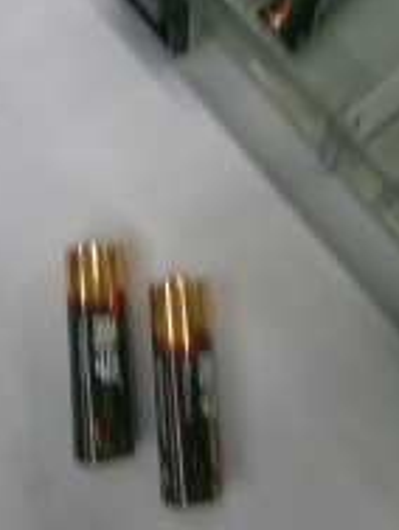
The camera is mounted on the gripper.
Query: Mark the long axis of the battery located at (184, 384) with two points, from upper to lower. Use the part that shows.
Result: (175, 275) and (193, 505)
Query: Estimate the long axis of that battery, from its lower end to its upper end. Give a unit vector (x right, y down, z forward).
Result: (-0.08, -1.00, 0.04)
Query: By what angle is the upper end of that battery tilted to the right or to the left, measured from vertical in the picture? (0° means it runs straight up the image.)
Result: 4 deg left
